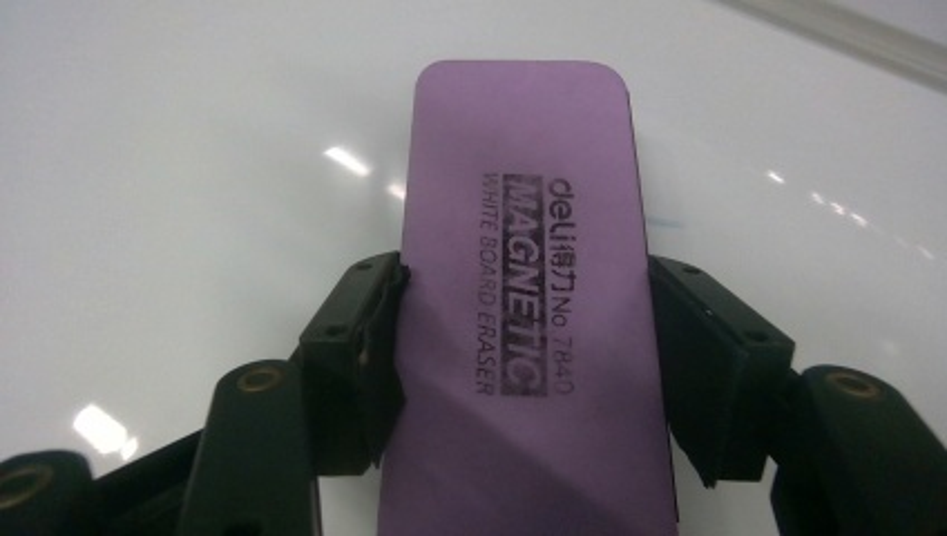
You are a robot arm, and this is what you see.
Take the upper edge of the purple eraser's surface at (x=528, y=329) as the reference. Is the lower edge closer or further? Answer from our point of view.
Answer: Closer.
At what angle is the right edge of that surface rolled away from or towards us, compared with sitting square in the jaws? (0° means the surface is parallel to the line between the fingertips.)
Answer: Towards by 3°.
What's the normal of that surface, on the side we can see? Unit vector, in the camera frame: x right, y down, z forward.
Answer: x=-0.04, y=-0.31, z=-0.95
